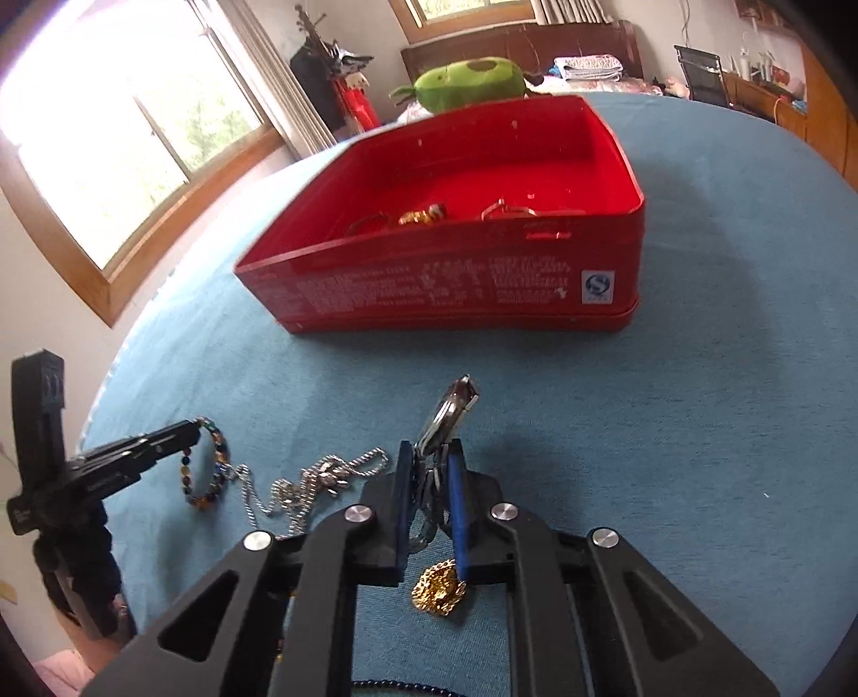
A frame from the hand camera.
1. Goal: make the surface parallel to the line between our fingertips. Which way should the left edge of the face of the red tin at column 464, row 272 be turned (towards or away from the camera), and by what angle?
turn it 16 deg towards the camera
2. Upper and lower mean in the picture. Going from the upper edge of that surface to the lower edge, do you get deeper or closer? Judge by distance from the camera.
deeper
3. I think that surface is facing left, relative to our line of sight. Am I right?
yes
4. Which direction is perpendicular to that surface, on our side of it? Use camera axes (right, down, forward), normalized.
(-0.27, 0.79, -0.55)
